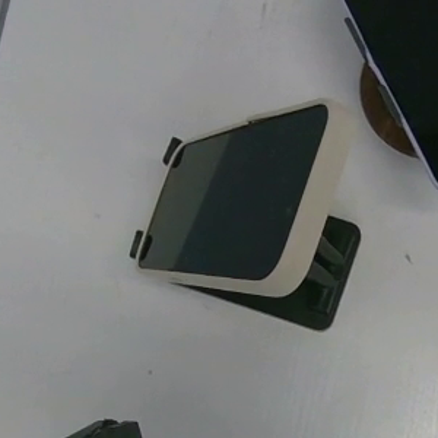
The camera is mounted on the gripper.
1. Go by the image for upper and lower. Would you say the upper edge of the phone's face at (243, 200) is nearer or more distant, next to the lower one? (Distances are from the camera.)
more distant
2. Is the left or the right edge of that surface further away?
left
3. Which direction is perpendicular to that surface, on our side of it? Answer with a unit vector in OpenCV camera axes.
(-0.84, -0.39, -0.38)
